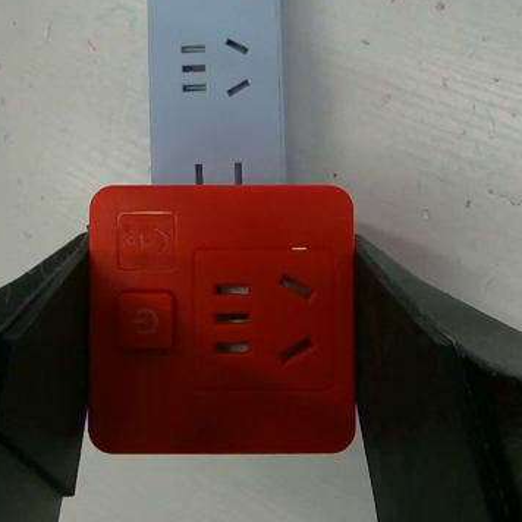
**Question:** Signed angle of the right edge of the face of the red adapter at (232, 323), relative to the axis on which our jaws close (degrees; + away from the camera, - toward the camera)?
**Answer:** 0

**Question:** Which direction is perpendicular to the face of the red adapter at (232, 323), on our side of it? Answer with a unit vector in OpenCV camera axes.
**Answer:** x=0.05, y=0.05, z=-1.00

